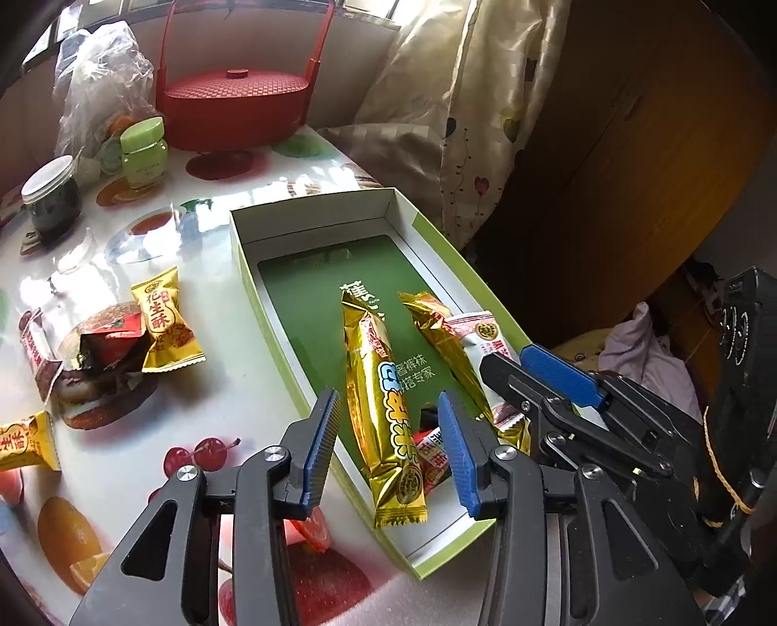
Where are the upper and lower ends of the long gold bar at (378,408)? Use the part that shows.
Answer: (354,288) and (404,527)
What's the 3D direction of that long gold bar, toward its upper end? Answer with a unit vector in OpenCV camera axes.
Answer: x=-0.20, y=-0.73, z=0.65
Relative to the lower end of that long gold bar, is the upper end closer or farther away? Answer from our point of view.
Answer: Farther away
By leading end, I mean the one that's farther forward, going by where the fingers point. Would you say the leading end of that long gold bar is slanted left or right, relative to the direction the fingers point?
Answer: Left
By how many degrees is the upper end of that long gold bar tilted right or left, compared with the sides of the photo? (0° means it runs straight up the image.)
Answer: Left by 12 degrees
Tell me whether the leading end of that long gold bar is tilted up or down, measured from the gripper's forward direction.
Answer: Up
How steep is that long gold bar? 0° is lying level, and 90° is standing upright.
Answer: 8 degrees
